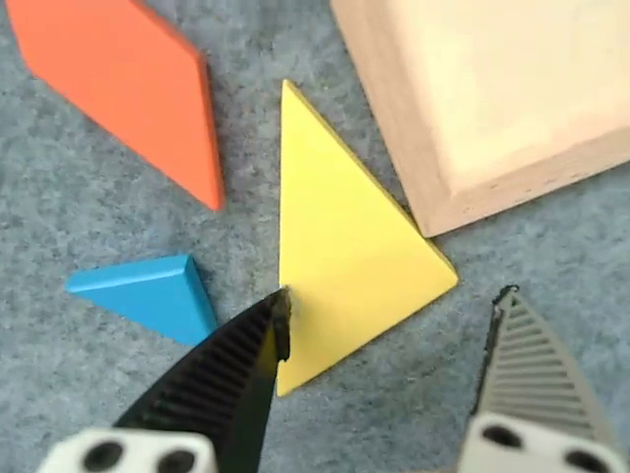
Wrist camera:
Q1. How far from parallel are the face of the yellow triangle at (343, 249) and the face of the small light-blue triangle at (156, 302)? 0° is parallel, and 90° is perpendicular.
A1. 5°.

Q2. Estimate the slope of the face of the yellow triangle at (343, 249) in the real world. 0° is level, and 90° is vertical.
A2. 3°.

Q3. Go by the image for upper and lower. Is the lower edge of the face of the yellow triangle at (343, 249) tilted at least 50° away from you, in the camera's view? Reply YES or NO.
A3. NO

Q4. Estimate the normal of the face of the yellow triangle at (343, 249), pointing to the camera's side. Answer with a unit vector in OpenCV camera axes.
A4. (-0.03, 0.49, -0.87)

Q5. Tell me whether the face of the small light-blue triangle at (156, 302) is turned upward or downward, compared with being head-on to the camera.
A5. Down.

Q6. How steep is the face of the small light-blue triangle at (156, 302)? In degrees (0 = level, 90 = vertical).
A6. 2°.

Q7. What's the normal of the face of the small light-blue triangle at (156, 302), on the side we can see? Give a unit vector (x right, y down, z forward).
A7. (0.03, 0.53, -0.85)

